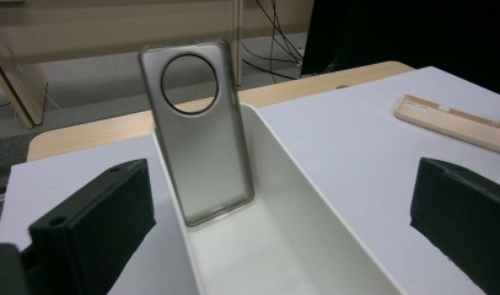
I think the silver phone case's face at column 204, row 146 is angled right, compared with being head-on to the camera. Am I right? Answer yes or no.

yes

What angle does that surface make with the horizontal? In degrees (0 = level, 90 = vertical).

65°

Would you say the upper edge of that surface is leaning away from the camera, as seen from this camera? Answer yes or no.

no

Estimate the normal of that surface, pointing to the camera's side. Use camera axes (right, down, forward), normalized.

x=0.49, y=0.18, z=-0.85

